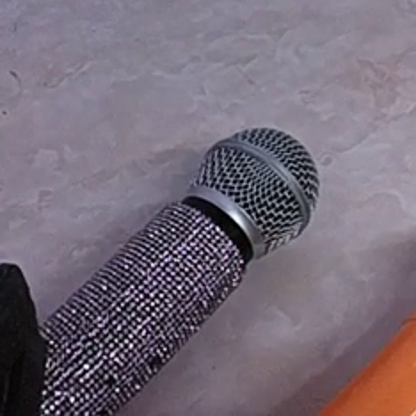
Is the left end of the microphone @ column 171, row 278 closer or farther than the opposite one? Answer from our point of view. closer
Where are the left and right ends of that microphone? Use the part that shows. column 34, row 405 and column 303, row 146
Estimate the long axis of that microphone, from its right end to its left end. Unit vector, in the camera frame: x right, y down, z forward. x=-0.66, y=0.64, z=-0.40
